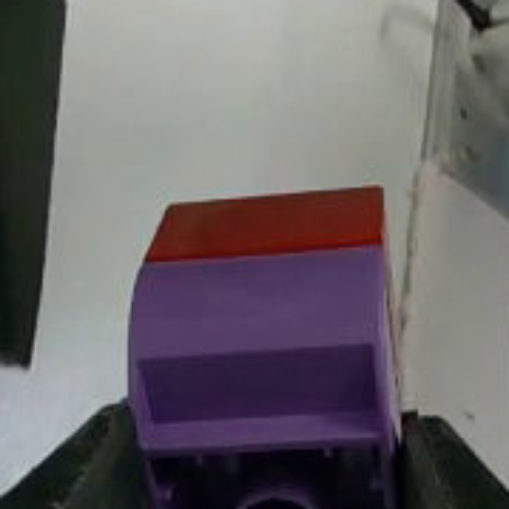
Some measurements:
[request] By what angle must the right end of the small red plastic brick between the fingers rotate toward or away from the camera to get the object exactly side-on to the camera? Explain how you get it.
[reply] Ends: right (384, 215); left (143, 236)
Axis, left to right (right, down, forward): (0.99, -0.09, -0.11)
Result: turn it 5 degrees away from the camera
